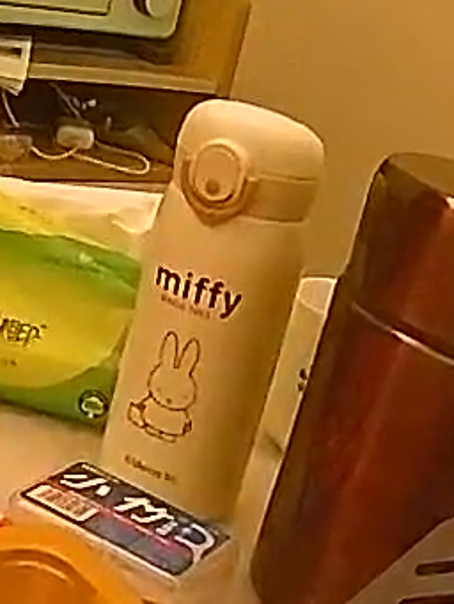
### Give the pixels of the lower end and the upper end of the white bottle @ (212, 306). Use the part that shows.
(164, 506) and (257, 106)

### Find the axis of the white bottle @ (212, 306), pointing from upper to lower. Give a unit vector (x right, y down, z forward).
x=-0.23, y=0.92, z=0.32

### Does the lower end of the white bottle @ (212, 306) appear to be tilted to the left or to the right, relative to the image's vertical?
To the left

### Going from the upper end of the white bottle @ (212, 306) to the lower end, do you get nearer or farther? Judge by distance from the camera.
Farther

